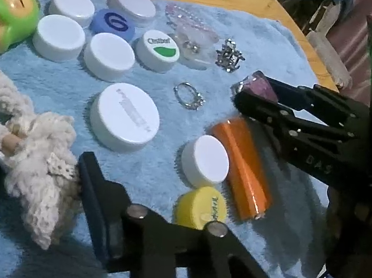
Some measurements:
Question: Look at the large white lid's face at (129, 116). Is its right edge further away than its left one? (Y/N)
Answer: Y

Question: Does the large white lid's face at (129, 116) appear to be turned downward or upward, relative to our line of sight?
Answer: upward

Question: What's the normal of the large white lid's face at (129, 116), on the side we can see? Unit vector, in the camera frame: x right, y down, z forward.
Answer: x=0.59, y=-0.40, z=-0.70

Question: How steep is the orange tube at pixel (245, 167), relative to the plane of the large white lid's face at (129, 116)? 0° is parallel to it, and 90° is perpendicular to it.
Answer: 1 deg

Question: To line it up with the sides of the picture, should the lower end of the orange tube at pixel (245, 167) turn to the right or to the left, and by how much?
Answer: turn it 12 deg to the left

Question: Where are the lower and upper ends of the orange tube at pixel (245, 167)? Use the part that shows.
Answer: (254, 219) and (231, 116)

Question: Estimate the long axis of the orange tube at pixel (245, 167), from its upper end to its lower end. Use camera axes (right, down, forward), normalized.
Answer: x=0.24, y=0.93, z=-0.29

